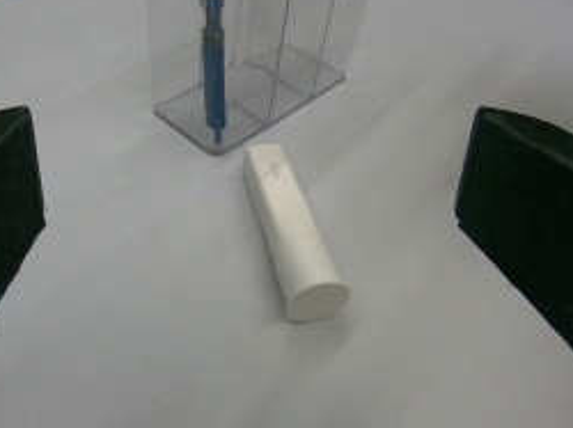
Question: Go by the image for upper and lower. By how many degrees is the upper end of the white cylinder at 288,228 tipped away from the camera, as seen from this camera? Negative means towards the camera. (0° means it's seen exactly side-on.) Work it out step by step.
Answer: Ends: upper 257,144; lower 322,318
Axis, lower to upper (right, down, forward): (-0.27, -0.72, 0.64)
Result: 40

